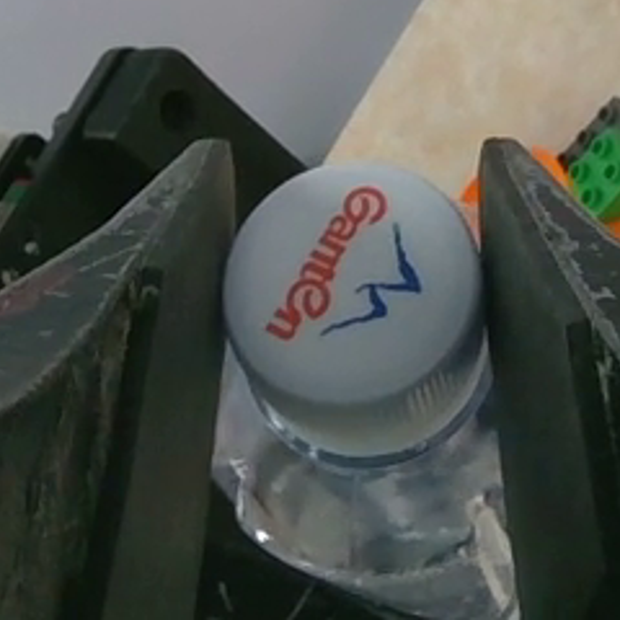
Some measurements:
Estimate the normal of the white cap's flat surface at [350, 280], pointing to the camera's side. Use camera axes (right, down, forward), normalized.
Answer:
[-0.09, -0.29, -0.95]
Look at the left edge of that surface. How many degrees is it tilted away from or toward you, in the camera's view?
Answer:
4 degrees away from me
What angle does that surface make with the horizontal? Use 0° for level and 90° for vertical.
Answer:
52 degrees
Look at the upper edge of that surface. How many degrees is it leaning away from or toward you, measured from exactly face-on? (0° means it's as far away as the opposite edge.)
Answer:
18 degrees away from me
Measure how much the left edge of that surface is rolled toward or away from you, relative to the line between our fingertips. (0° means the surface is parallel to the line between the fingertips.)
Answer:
3 degrees away from me
